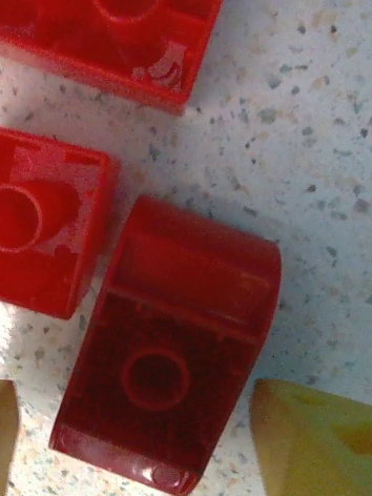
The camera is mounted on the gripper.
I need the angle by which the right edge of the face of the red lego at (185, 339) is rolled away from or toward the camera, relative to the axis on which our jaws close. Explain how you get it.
Normal (right, down, forward): x=-0.02, y=0.13, z=-0.99
Line between the fingertips: x=0.99, y=-0.01, z=0.13
Result: 9 deg toward the camera
